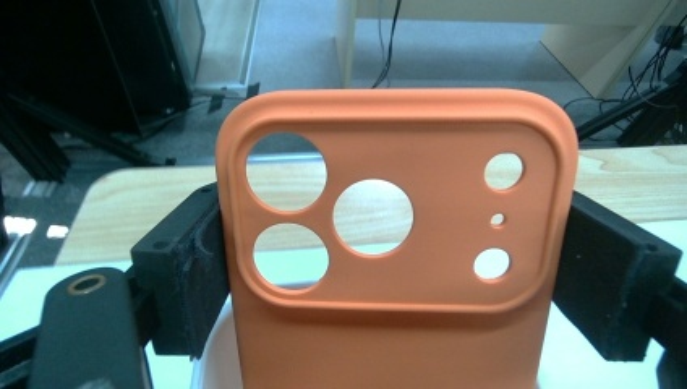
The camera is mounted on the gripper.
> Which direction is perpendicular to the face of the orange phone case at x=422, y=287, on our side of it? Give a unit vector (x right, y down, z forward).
x=-0.05, y=0.24, z=-0.97
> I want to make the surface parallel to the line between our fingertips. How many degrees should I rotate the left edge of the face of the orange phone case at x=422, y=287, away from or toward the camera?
turn it toward the camera by 3°
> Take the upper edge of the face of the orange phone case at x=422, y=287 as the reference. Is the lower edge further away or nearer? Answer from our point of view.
further away
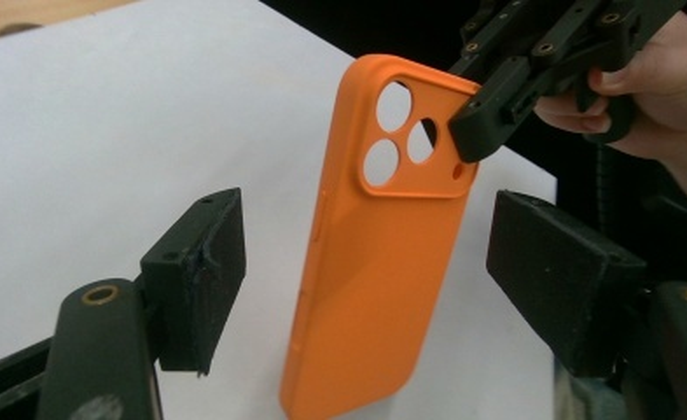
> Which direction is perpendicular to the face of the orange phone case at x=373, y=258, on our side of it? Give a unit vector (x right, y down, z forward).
x=0.56, y=0.34, z=-0.76
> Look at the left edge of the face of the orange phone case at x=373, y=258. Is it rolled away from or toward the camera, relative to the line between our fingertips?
toward
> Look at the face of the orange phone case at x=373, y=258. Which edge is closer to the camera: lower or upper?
upper
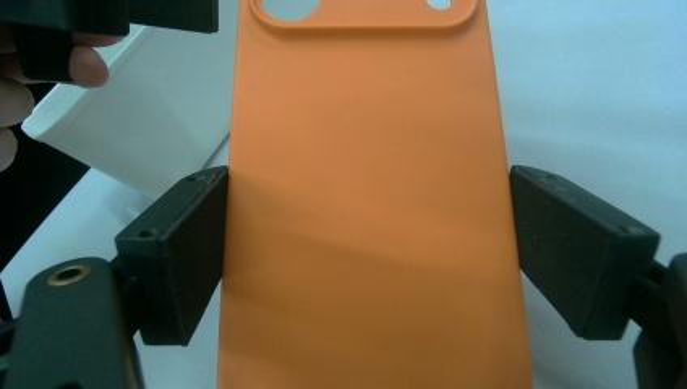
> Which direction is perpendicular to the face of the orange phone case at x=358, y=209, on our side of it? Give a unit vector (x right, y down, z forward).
x=-0.02, y=-0.18, z=-0.98
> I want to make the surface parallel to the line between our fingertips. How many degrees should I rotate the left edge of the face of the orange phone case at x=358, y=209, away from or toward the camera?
turn it toward the camera by 2°
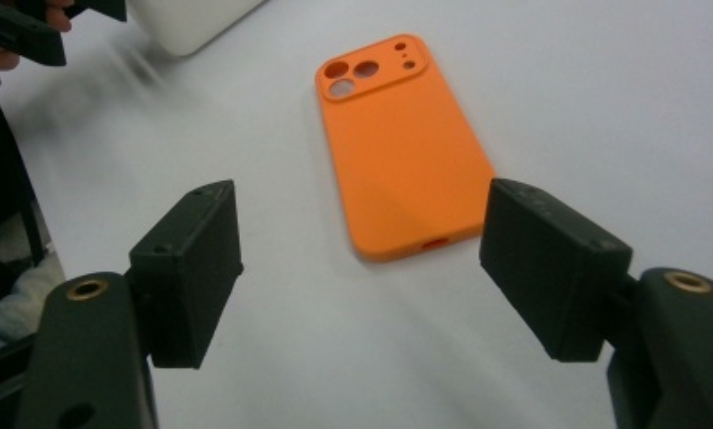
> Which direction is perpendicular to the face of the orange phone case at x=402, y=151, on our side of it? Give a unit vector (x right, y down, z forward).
x=-0.24, y=-0.51, z=-0.83
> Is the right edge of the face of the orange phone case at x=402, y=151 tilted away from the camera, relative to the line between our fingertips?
no
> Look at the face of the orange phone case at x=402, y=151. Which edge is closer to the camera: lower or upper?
lower
